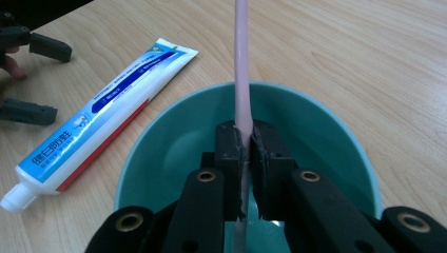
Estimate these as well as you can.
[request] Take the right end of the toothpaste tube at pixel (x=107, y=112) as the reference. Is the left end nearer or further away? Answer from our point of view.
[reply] Nearer.
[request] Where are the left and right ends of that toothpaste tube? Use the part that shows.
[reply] (x=7, y=210) and (x=184, y=37)
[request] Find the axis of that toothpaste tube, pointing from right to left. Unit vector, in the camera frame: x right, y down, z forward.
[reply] x=-0.50, y=0.74, z=-0.46
